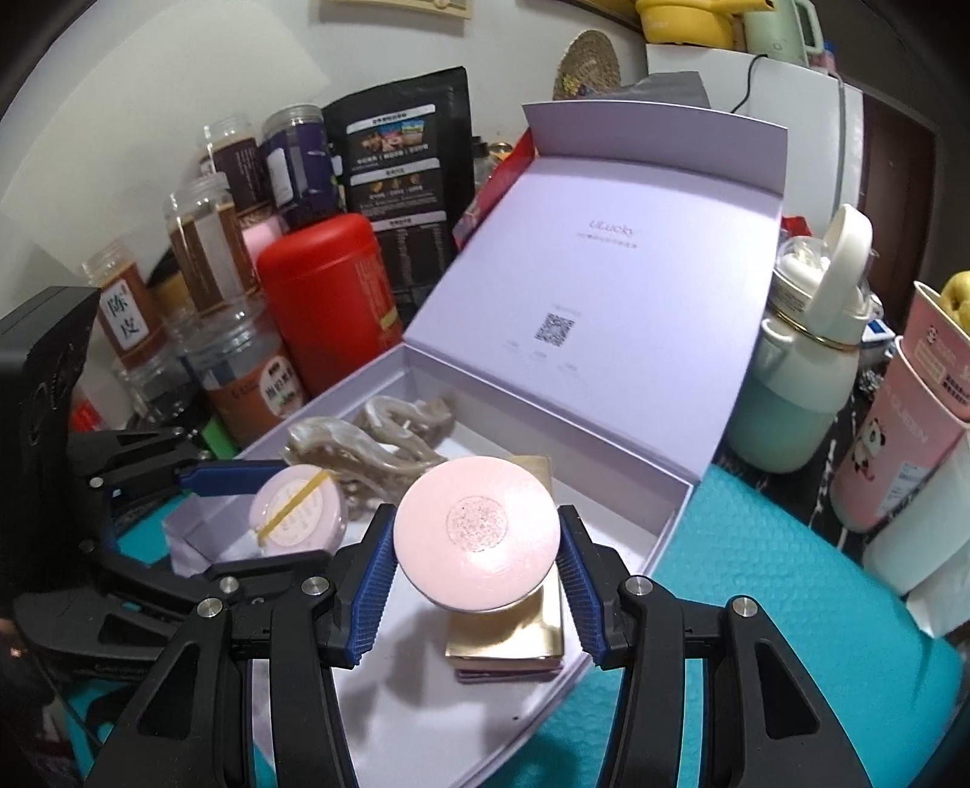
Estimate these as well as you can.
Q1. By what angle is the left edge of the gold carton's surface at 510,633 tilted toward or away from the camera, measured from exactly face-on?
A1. away by 2 degrees

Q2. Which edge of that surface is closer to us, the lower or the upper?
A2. lower

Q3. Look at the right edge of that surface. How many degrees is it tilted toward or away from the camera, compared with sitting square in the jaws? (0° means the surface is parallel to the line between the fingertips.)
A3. toward by 6 degrees

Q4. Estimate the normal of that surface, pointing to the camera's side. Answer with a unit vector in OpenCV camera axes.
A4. (-0.09, -0.72, -0.69)

